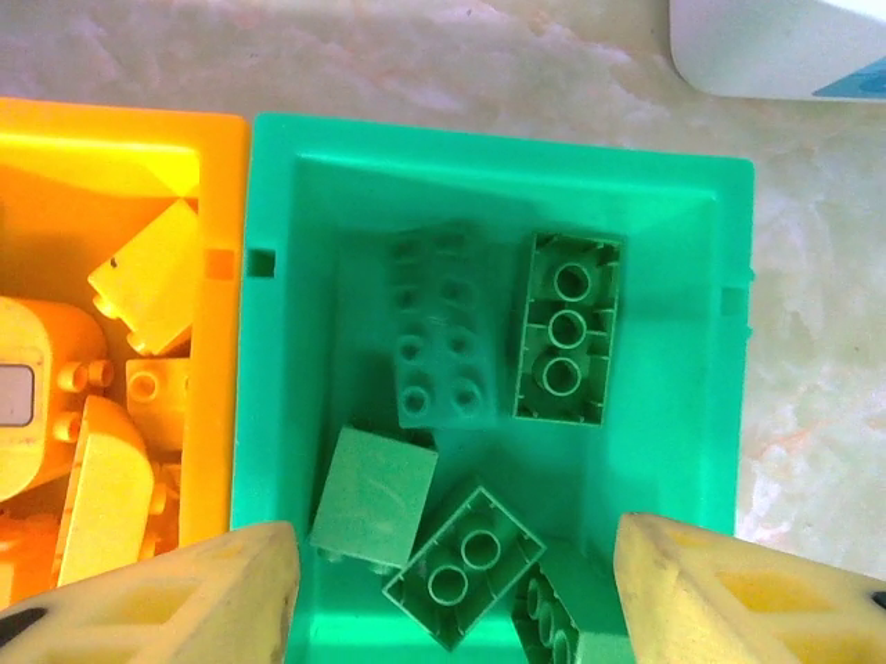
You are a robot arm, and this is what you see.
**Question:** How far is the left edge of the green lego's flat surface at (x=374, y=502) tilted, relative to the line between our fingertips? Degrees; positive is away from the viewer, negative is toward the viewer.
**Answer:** -4

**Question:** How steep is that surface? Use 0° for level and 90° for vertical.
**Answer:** 1°.

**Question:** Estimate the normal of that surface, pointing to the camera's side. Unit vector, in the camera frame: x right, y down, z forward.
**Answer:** (0.04, 0.01, -1.00)

